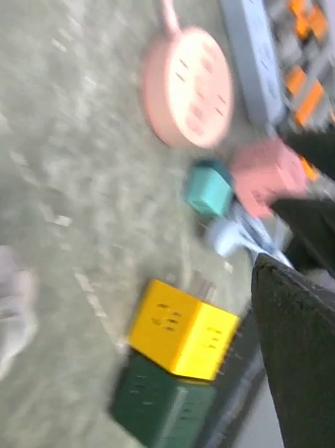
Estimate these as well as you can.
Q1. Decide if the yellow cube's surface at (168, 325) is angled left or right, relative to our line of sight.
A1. left

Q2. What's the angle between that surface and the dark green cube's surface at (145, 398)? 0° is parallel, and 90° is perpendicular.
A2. 3°

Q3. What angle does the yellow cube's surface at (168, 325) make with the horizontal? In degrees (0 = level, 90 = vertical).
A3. 90°

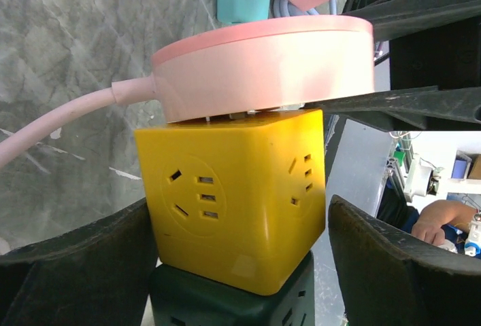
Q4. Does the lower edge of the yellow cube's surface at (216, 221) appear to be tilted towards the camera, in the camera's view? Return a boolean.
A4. false

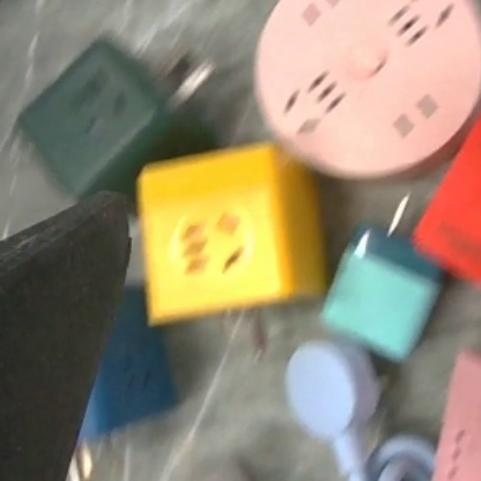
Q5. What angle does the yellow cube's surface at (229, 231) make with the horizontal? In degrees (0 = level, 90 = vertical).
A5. 2°

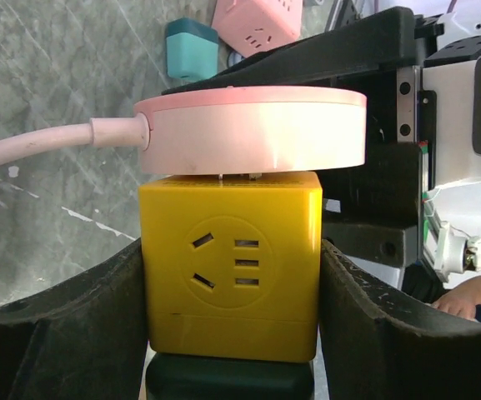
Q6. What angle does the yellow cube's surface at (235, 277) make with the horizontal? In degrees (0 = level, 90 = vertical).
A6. 55°

